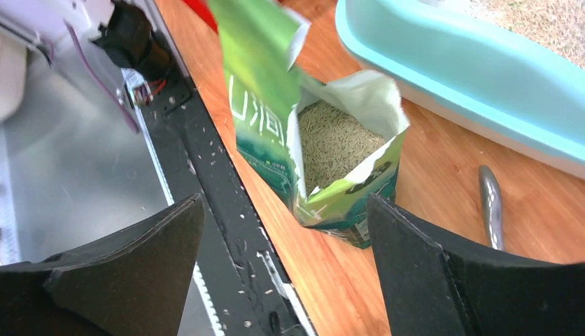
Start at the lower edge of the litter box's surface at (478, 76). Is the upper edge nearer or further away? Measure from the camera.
nearer

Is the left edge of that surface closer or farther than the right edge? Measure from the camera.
farther

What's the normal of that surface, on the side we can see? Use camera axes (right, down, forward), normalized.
[-0.64, 0.72, -0.28]

